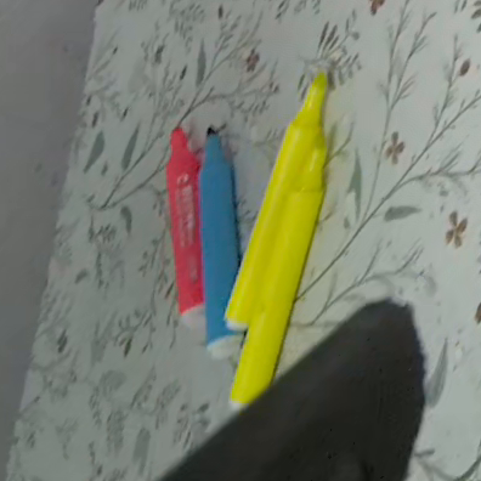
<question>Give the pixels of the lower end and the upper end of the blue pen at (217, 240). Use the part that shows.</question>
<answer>(218, 358) and (216, 128)</answer>
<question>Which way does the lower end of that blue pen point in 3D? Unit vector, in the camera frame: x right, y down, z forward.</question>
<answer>x=0.11, y=0.91, z=-0.40</answer>
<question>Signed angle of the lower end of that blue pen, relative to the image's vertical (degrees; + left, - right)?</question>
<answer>0</answer>
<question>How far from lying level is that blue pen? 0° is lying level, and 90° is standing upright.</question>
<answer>2°</answer>
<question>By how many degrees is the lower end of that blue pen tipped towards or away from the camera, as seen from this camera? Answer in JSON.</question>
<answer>{"direction": "towards", "degrees": 24}</answer>
